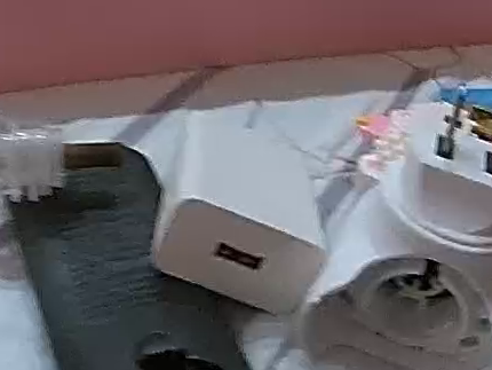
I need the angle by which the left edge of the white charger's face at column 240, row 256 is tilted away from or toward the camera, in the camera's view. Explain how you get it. Normal (right, down, forward): (0.06, 0.48, -0.88)
Result: Toward the camera by 3 degrees
